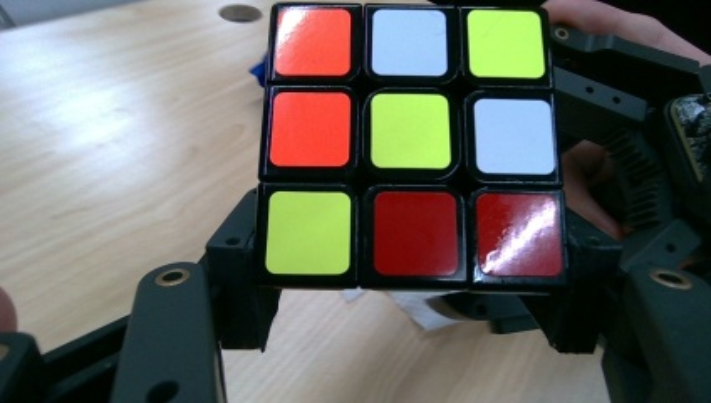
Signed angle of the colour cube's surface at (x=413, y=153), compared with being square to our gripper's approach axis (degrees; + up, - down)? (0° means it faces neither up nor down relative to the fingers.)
27

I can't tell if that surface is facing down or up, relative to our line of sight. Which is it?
Up.

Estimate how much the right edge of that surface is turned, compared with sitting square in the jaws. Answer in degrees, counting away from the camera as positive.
-3

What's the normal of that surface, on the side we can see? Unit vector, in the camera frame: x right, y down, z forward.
x=-0.05, y=-0.16, z=-0.99

